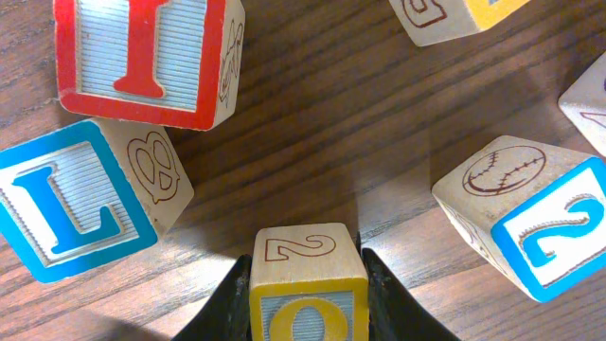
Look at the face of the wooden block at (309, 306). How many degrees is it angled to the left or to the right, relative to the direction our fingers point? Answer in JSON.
{"direction": "right", "degrees": 3}
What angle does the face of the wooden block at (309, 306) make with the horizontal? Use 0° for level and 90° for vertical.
6 degrees
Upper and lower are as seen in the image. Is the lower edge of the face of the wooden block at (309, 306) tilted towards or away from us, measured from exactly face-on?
away
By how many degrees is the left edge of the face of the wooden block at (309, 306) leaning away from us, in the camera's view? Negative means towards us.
-5
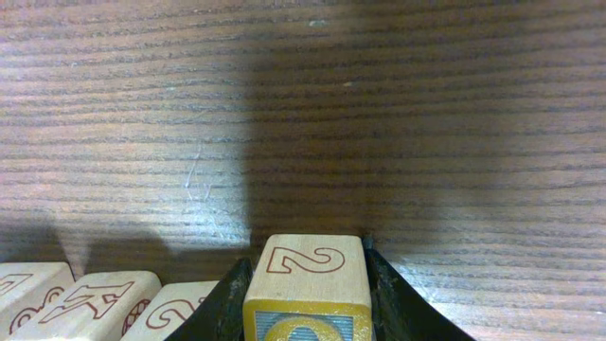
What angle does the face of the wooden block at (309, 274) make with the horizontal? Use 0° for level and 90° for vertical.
86 degrees
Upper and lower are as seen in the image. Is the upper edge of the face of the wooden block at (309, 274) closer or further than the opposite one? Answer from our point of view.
further
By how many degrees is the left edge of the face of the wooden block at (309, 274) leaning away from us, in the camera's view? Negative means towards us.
3
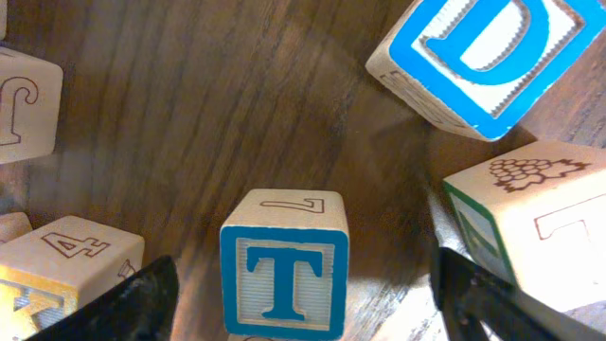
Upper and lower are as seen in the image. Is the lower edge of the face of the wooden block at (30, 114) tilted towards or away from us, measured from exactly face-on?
away
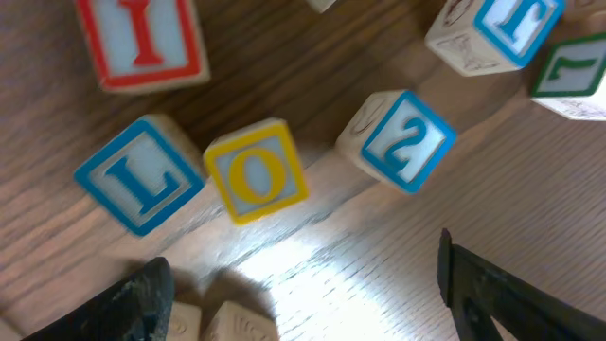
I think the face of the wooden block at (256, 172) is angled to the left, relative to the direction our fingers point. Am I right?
no
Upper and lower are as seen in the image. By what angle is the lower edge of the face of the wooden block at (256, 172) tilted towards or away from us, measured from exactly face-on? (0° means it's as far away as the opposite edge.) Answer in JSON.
{"direction": "away", "degrees": 13}
